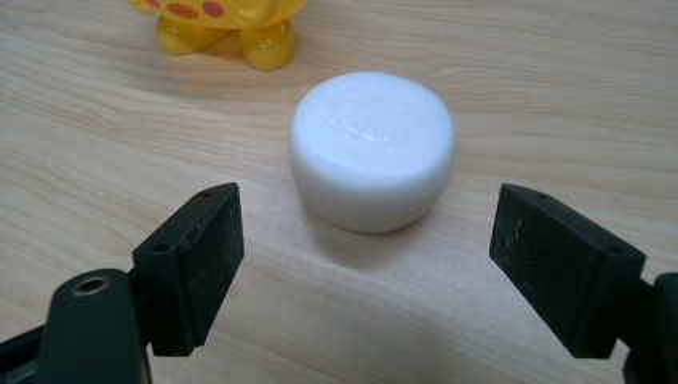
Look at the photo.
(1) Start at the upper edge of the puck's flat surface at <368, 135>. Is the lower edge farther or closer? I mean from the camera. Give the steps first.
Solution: Normal (right, down, forward): [-0.03, -0.52, -0.85]
Result: closer
